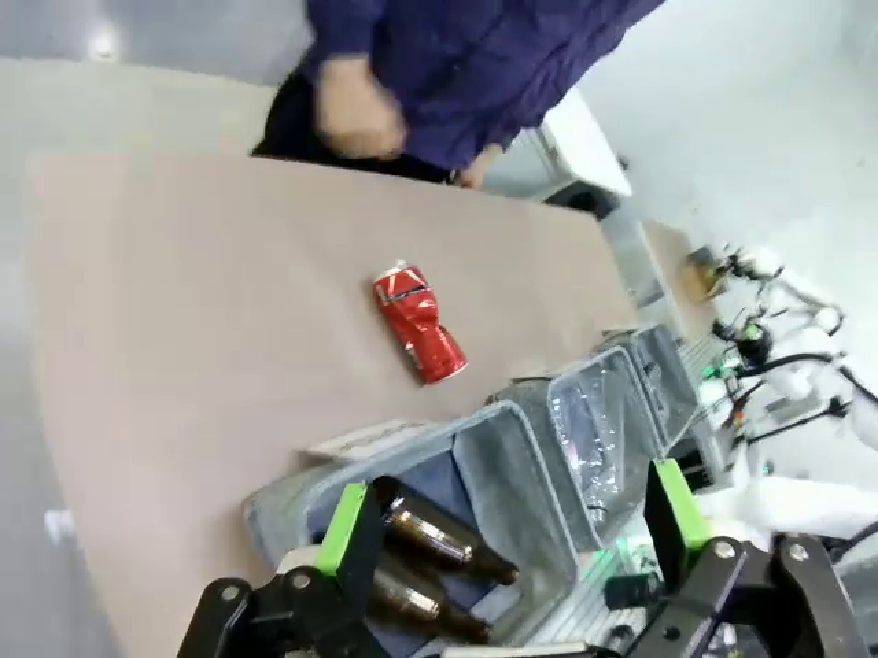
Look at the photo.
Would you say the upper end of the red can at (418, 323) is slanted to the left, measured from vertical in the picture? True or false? True.
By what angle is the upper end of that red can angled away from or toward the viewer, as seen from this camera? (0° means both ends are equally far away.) 1° away.
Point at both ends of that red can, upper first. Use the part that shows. (388, 268) and (448, 377)
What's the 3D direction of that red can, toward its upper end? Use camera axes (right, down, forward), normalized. x=-0.48, y=-0.88, z=-0.01
